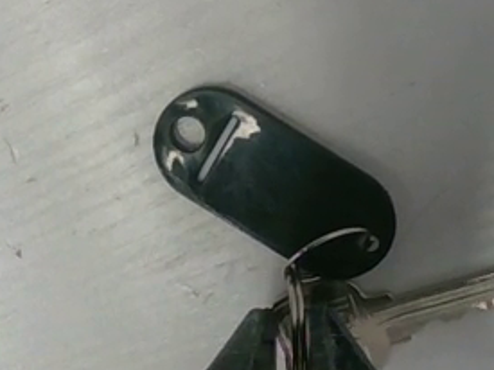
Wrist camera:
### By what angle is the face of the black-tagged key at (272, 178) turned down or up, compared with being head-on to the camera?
Down by 16°

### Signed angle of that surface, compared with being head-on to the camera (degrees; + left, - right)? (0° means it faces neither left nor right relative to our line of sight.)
7

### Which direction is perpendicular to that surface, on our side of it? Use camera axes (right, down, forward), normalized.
x=-0.16, y=0.29, z=-0.95

